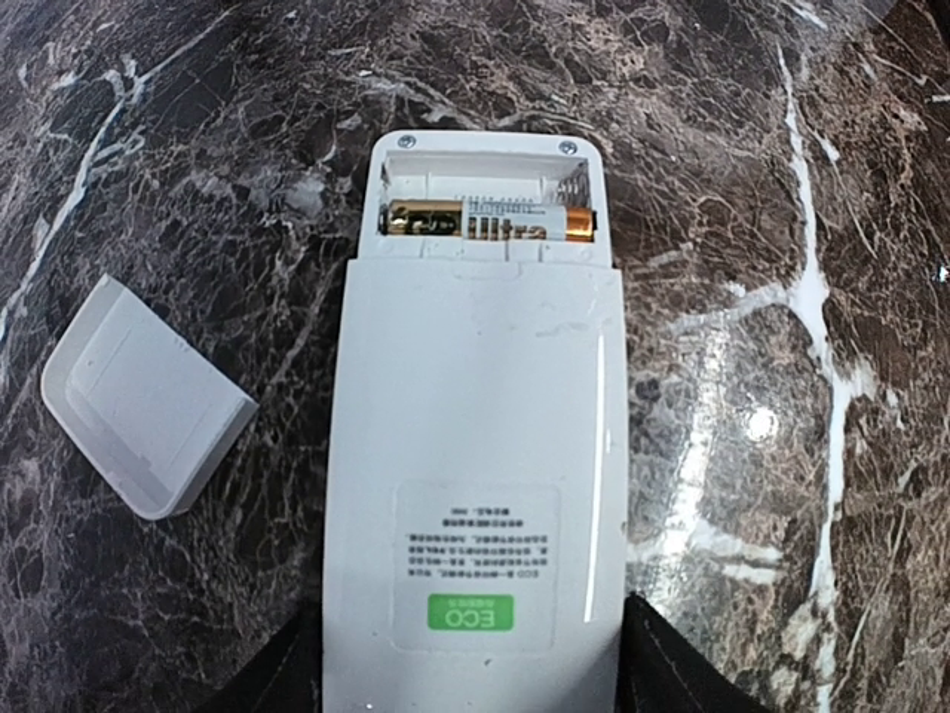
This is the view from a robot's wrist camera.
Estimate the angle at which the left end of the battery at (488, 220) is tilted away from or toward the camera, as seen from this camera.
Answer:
away from the camera by 5°
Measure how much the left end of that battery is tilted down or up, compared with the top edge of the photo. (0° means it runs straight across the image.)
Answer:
up by 3°
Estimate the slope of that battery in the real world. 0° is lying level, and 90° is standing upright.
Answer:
5°
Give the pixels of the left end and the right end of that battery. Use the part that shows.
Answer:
(380, 217) and (595, 226)
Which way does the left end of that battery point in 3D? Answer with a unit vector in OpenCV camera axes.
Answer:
[-0.99, -0.07, 0.09]
